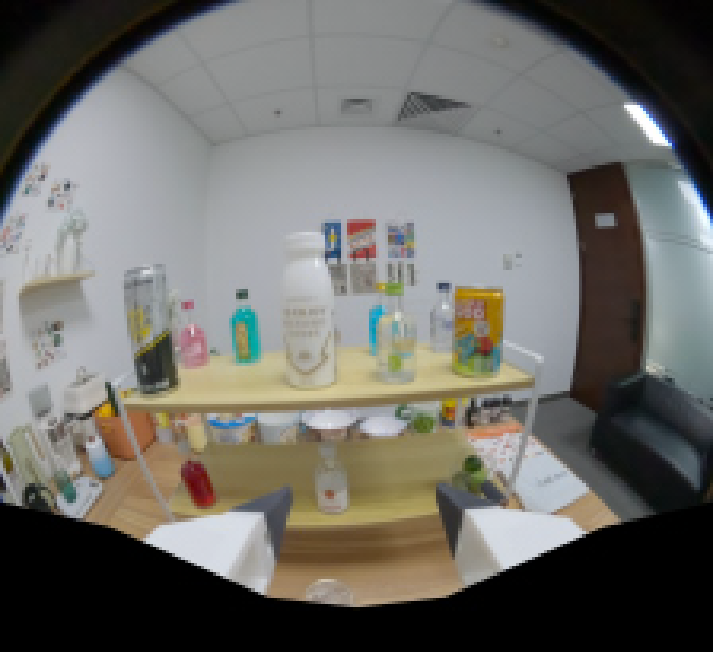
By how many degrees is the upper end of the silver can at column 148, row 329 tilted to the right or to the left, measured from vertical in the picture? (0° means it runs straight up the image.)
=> to the left by 8 degrees
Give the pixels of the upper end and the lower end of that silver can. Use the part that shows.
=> column 143, row 266 and column 161, row 392
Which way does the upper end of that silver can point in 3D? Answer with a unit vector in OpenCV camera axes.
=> [-0.04, -0.99, -0.16]
